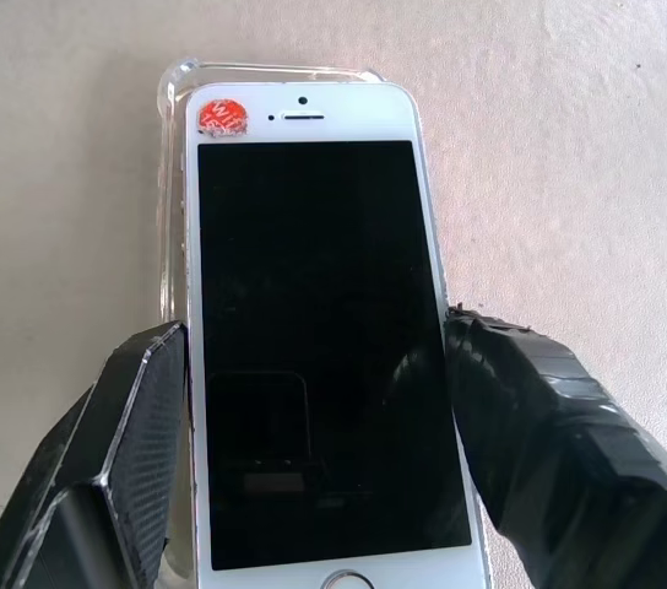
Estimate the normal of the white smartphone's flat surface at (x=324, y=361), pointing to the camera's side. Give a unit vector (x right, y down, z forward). x=0.18, y=-0.27, z=-0.95
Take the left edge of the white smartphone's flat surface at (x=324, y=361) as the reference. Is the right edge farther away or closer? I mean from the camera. Farther away
